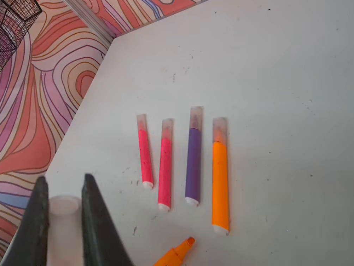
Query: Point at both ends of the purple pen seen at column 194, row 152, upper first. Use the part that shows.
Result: column 196, row 105 and column 191, row 204
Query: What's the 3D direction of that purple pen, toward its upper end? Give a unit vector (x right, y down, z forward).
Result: x=0.13, y=-0.84, z=0.53
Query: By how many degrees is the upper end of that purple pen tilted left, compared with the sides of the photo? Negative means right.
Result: -3
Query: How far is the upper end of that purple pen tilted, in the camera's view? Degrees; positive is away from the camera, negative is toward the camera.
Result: 30
